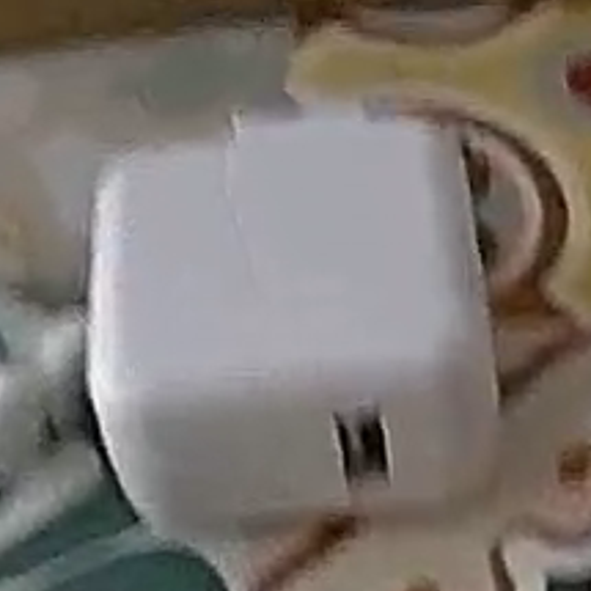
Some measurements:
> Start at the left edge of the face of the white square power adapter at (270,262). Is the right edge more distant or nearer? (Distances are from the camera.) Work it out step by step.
Normal (right, down, forward): x=-0.14, y=-0.65, z=-0.75
Result: Nearer
